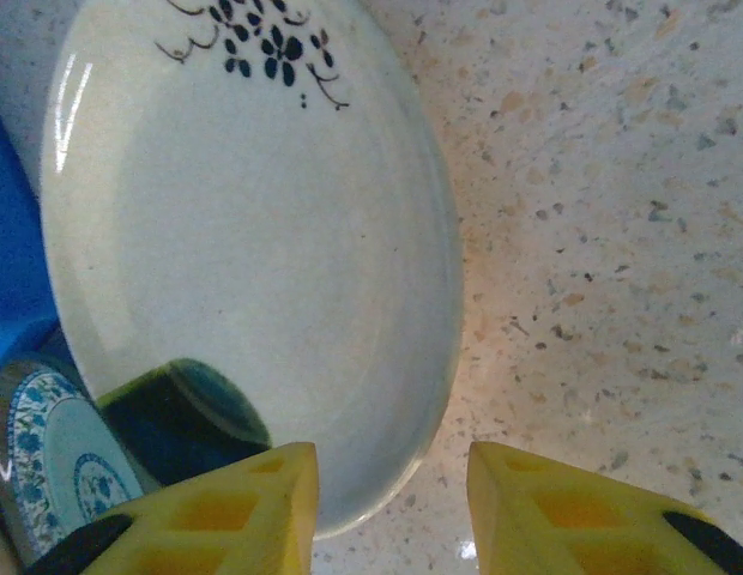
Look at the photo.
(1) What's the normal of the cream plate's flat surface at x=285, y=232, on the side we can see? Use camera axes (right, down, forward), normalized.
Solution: [-0.54, 0.18, -0.82]
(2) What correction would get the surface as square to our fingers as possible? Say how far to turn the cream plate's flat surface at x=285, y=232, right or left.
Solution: Turn it right by 32 deg
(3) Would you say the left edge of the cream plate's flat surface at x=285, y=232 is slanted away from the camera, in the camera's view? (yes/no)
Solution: Yes
